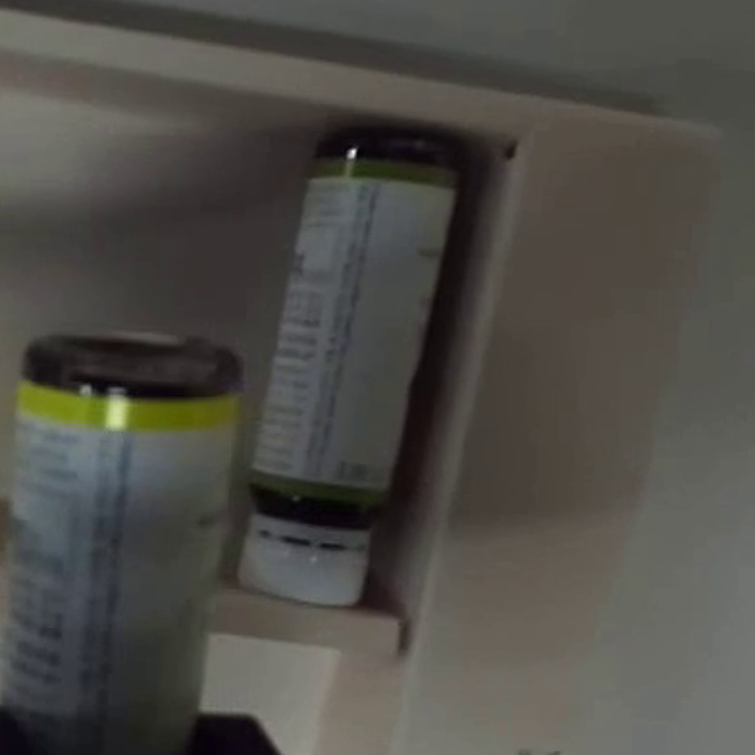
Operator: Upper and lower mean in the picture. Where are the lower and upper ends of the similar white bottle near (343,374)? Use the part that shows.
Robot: (291,601) and (399,129)
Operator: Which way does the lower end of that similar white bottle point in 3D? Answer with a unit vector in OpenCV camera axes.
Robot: x=-0.19, y=0.98, z=-0.01
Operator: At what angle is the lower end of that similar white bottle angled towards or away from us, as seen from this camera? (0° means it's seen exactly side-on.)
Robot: 0 deg.
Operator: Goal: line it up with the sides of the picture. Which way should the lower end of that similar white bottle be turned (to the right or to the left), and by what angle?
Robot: Turn it 13 deg right.
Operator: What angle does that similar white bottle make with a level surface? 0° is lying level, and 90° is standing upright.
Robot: 1 deg.
